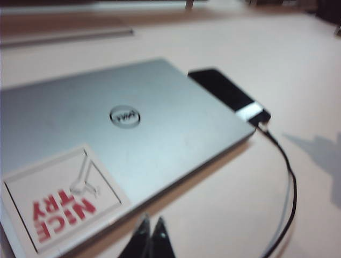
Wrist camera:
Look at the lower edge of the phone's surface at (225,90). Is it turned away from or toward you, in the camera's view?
Toward

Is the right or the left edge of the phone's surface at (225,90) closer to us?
Left

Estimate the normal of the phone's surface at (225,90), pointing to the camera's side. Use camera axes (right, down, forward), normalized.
(0.21, -0.72, -0.66)

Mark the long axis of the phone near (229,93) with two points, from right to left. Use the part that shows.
(266,123) and (193,65)

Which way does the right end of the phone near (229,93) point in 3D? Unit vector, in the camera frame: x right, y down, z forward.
(0.60, 0.64, -0.48)

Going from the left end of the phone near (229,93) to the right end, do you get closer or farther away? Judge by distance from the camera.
Closer

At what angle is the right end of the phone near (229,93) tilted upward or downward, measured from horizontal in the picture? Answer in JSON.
{"direction": "down", "degrees": 38}

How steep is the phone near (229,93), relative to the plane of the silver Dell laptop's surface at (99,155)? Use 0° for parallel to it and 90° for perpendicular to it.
1°

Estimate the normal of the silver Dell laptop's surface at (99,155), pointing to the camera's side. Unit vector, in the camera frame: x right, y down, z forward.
(0.21, -0.72, -0.66)

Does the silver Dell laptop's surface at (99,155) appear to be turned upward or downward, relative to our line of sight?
Up

